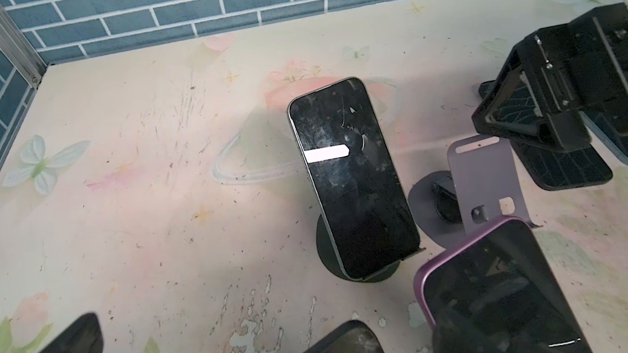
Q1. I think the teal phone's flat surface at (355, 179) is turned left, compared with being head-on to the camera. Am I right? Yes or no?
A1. no

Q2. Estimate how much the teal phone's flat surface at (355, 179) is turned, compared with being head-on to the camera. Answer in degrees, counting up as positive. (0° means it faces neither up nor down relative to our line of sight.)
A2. -3

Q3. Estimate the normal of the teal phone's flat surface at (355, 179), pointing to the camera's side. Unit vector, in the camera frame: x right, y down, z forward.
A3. [0.25, 0.04, -0.97]

